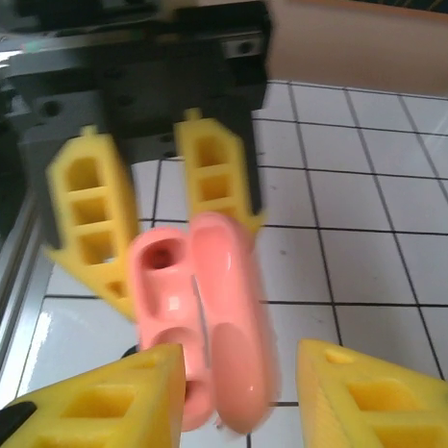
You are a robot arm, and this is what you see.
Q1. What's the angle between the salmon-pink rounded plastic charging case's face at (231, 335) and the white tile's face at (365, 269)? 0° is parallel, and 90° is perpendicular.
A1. 63 degrees

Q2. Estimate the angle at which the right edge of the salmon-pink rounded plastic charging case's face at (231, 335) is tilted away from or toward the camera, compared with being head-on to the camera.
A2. Toward by 48 degrees

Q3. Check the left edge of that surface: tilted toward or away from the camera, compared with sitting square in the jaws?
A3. Away

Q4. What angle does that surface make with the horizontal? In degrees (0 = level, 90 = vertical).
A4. 63 degrees

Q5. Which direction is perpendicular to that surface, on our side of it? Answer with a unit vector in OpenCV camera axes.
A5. [-0.75, -0.02, -0.66]

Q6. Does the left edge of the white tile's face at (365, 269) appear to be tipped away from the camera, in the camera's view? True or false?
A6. False

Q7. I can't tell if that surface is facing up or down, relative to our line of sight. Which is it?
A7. Up

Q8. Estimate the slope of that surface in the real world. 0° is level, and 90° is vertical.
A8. 0 degrees

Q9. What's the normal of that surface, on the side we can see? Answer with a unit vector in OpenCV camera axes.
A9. [0.11, -0.58, -0.81]

